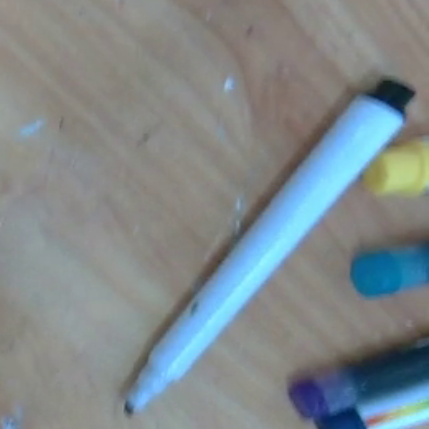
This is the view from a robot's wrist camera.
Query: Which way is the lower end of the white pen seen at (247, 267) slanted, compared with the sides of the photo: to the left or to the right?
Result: left
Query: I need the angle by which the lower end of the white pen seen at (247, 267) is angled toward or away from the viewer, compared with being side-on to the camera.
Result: away by 4°
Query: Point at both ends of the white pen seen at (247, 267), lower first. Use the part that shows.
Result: (127, 412) and (402, 83)
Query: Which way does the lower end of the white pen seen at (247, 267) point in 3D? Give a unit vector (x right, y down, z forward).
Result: [-0.57, 0.82, 0.03]
